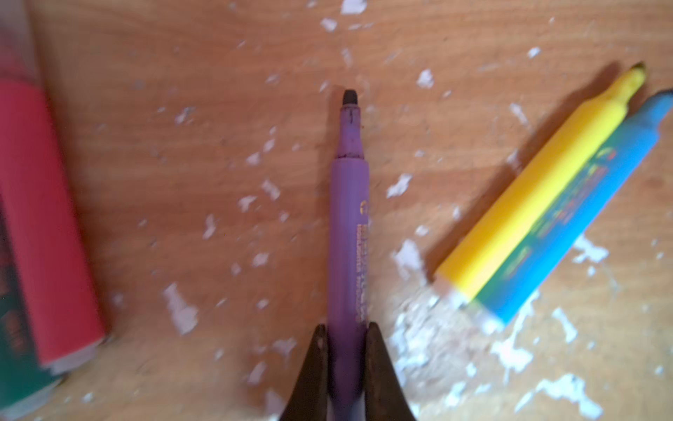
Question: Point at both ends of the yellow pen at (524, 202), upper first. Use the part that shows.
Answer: (642, 63) and (444, 297)

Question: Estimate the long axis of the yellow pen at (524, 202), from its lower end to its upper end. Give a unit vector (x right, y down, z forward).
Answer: x=0.69, y=-0.72, z=0.01

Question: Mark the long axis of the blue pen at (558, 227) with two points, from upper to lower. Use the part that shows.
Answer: (663, 87) and (481, 328)

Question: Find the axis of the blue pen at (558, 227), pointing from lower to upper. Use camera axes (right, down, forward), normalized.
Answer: x=0.66, y=-0.75, z=0.01

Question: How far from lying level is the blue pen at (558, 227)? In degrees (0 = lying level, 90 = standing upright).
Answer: 1 deg.

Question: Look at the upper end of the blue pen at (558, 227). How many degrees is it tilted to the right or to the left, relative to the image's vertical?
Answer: 37 deg right.

